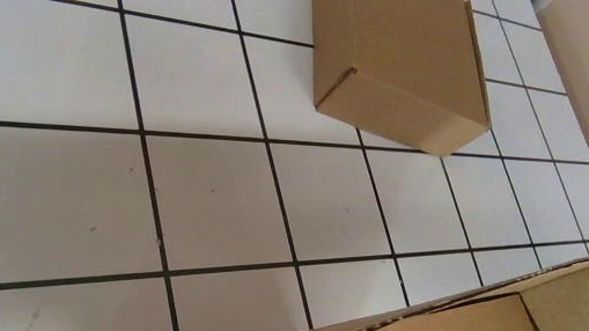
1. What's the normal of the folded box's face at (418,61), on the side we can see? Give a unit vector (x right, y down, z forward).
x=0.53, y=-0.48, z=-0.70
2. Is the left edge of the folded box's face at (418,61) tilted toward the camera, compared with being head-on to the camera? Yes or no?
yes
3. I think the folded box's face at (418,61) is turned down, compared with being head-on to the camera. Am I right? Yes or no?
no
